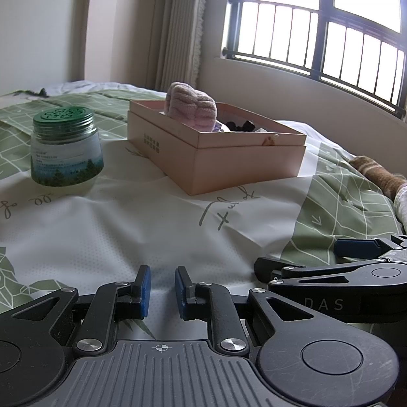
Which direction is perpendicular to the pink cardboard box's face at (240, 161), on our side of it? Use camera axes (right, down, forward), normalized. [0.56, 0.42, -0.71]
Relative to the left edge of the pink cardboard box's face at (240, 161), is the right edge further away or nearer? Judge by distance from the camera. Further away.
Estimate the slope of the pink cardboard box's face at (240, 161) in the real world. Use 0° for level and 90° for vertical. 83 deg.
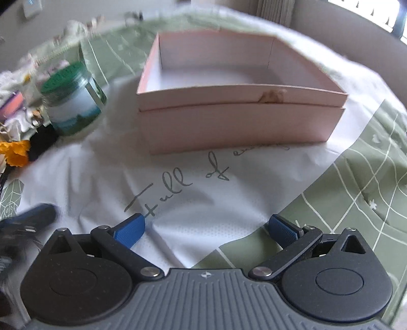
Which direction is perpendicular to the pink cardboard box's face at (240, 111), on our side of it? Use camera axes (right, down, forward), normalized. [0.12, 0.73, -0.67]
